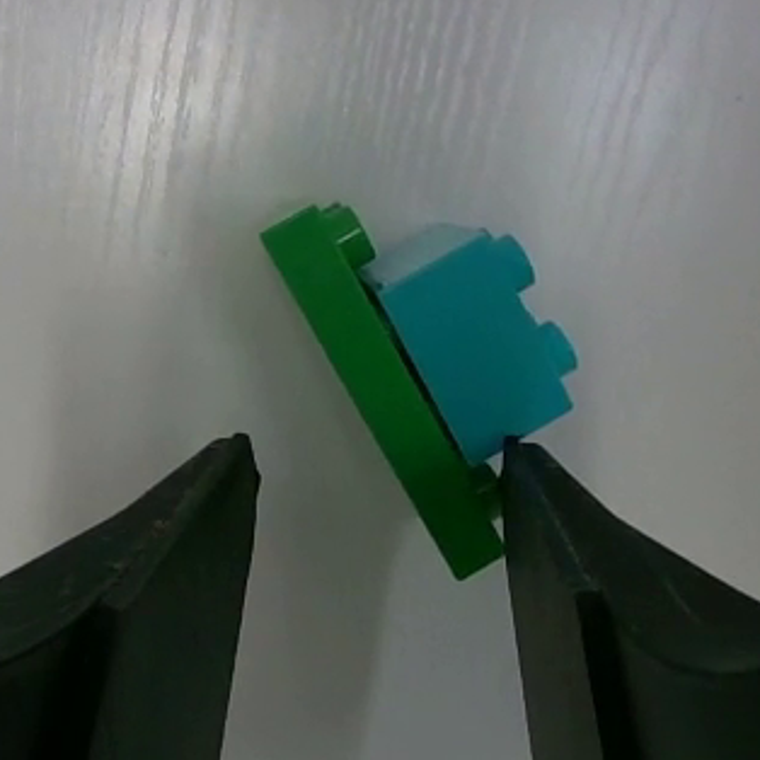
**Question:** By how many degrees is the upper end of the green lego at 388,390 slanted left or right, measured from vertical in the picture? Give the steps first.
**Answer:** Ends: upper 287,218; lower 490,563
Result: 30° left.

